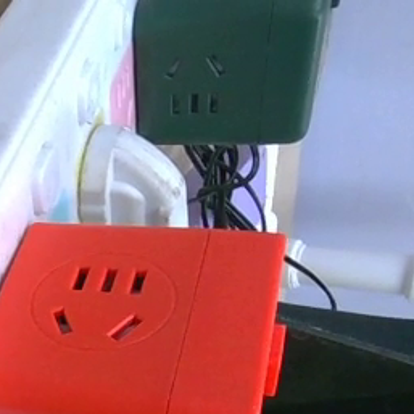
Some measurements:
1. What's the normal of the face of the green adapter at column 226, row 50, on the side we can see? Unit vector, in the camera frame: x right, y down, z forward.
[-0.10, 0.59, -0.80]
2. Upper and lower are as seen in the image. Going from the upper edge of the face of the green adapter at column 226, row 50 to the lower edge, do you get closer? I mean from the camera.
no
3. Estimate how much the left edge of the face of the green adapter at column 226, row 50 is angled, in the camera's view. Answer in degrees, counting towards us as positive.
-5
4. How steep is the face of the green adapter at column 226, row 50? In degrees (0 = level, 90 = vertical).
80 deg
